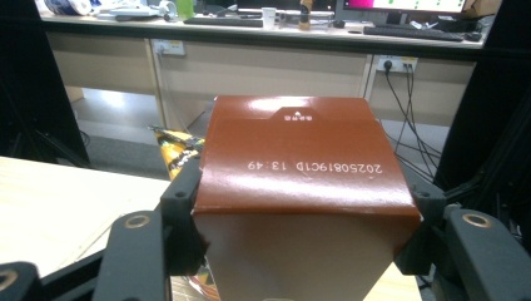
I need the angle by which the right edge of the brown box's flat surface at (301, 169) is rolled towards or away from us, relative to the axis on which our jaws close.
0°
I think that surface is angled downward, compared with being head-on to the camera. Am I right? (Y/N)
N
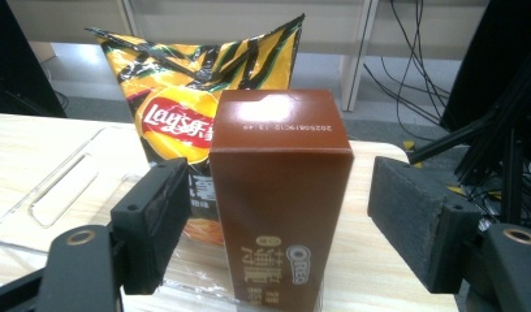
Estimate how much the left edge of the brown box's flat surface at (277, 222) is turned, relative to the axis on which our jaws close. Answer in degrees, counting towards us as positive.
-3
